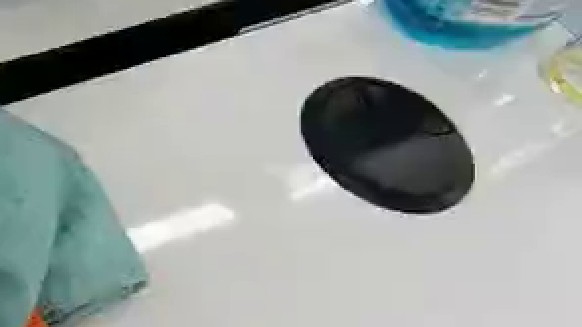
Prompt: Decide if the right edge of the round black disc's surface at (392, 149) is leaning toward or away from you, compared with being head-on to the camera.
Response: Away.

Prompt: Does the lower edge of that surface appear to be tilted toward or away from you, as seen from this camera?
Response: Toward.

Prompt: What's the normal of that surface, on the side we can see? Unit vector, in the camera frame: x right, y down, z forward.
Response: [0.48, -0.54, -0.69]

